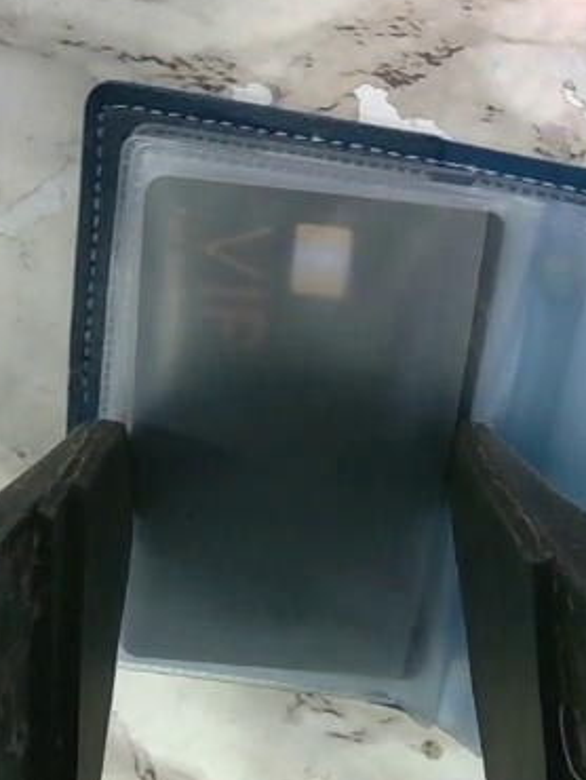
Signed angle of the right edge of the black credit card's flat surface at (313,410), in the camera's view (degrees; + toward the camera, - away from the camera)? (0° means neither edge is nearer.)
3
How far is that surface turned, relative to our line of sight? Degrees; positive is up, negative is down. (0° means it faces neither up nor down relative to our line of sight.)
-21
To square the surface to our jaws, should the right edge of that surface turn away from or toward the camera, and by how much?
Turn it away from the camera by 2 degrees
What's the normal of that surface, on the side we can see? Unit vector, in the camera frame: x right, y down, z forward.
(-0.07, 0.33, -0.94)
